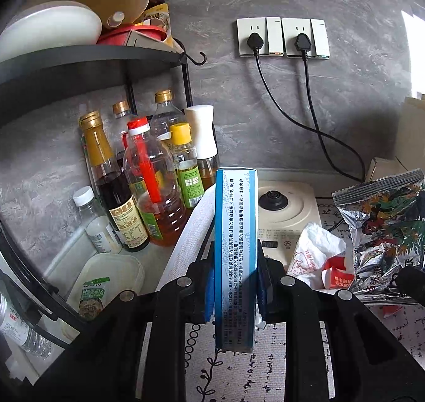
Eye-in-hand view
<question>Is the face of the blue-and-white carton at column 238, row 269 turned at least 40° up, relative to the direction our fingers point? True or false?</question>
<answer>False</answer>
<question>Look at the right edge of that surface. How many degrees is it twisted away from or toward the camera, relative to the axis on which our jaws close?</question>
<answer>1° away</answer>
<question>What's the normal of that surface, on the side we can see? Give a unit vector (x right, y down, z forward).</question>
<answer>x=-0.09, y=-0.18, z=-0.98</answer>
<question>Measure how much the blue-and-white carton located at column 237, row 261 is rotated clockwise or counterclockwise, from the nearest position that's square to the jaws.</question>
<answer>1° clockwise</answer>
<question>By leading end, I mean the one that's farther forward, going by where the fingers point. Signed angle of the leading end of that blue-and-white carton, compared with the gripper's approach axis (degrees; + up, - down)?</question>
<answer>63</answer>
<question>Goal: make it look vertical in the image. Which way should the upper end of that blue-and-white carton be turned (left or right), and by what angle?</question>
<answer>Turn it 1° left</answer>
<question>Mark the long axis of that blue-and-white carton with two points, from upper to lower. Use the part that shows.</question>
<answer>column 238, row 167 and column 235, row 353</answer>
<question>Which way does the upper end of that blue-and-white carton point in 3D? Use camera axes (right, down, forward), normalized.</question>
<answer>x=0.04, y=-0.98, z=0.18</answer>
